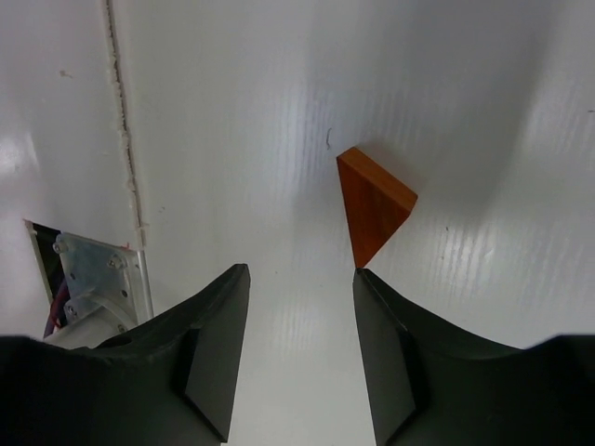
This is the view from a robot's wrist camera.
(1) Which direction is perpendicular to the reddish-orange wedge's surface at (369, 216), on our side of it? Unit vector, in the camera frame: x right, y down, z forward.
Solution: [-0.40, 0.32, -0.86]
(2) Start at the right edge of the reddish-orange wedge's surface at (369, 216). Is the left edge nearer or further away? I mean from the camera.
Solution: further away
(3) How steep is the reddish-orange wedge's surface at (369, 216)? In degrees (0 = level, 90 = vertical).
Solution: 2 deg
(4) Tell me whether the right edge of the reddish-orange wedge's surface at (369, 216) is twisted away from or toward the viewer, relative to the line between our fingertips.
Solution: toward
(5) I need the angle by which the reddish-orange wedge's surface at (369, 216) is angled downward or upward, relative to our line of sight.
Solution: 18 deg down
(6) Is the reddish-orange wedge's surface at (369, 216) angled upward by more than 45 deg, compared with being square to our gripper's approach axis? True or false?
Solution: false
